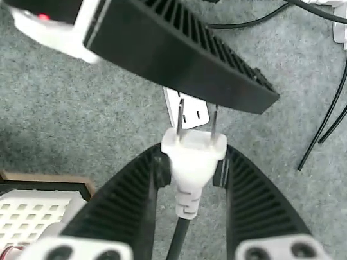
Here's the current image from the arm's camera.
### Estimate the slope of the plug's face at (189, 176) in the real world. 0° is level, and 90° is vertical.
28°

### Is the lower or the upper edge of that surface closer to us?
the upper edge

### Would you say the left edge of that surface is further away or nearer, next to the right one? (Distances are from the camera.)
further away

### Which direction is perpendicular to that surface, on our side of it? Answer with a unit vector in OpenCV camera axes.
(-0.18, 0.55, -0.82)

